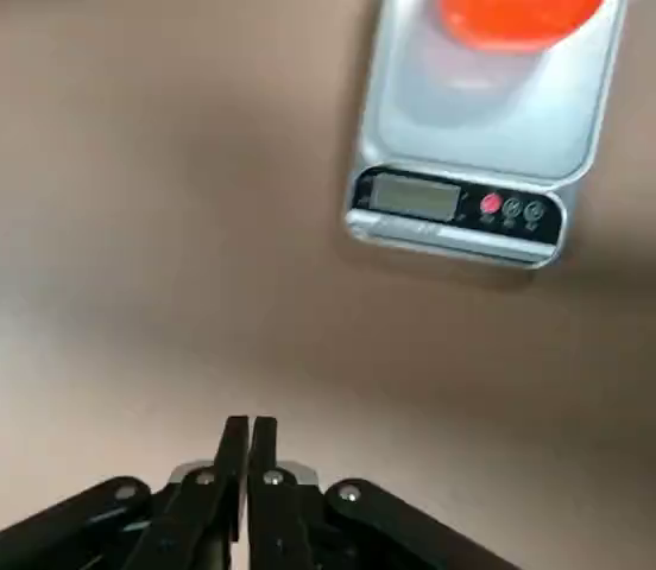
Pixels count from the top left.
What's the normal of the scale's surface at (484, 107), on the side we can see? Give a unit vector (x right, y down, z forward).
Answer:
(0.05, 0.07, -1.00)
